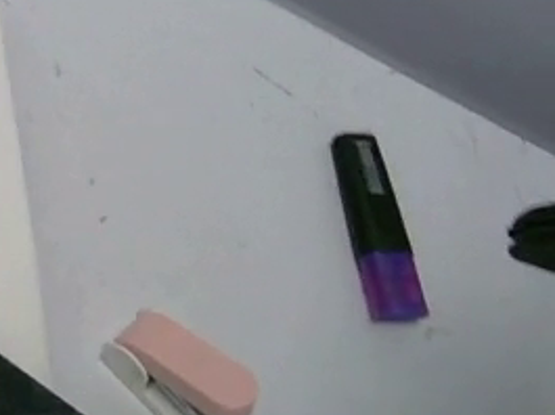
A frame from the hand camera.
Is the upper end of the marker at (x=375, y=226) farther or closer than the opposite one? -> Farther.
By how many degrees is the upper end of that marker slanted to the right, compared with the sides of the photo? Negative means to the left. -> -15
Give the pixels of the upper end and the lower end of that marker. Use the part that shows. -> (x=349, y=132) and (x=401, y=322)
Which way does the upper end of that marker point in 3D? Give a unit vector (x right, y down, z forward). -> x=-0.18, y=-0.89, z=0.42
